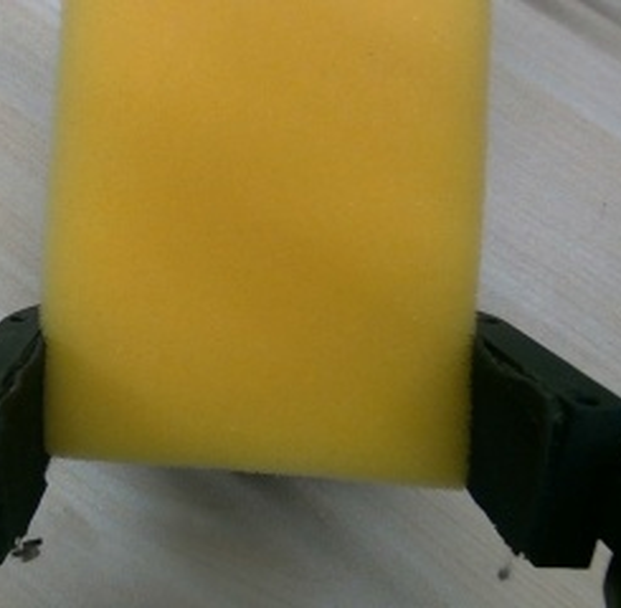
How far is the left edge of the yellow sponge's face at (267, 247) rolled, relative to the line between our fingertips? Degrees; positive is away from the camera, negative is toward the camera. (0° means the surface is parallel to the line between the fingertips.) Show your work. Normal (right, down, forward): [0.15, 0.03, -0.99]
Line between the fingertips: [0.98, 0.01, 0.20]
Result: 3
